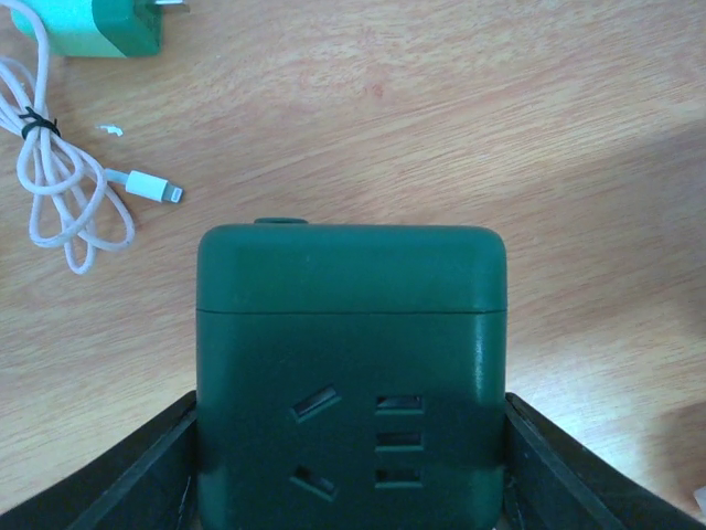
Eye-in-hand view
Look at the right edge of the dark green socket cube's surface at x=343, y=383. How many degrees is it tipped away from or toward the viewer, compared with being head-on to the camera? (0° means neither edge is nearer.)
1 degree away from the viewer

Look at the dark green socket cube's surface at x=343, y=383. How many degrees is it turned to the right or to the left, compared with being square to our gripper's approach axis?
3 degrees to the right

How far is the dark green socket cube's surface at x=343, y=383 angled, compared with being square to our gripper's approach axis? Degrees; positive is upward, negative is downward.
26

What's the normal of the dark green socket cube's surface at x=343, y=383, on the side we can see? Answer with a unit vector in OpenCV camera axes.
(0.04, 0.00, -1.00)

